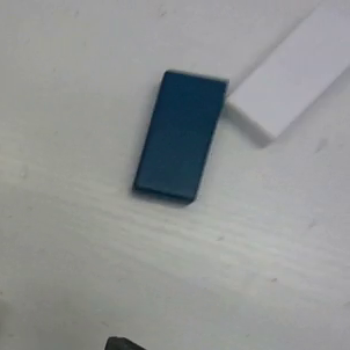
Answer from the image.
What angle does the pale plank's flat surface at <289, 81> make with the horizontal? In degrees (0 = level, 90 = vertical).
14°
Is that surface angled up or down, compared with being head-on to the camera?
Up
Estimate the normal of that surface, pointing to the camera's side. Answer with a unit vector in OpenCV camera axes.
(0.32, -0.36, -0.88)
